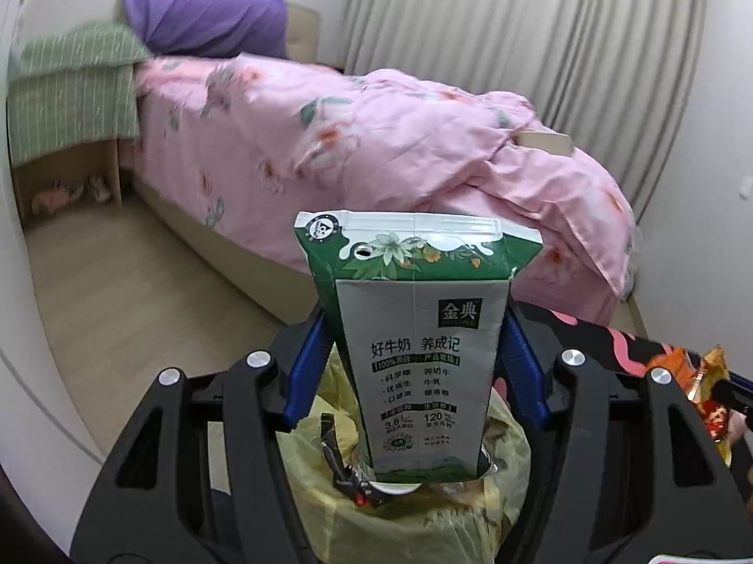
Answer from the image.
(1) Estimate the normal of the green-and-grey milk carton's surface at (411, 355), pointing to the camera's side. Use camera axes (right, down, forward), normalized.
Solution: [-0.10, 0.42, -0.90]
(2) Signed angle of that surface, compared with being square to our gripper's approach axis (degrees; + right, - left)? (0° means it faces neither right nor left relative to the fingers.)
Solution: 0
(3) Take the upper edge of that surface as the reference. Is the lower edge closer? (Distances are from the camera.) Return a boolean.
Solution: false
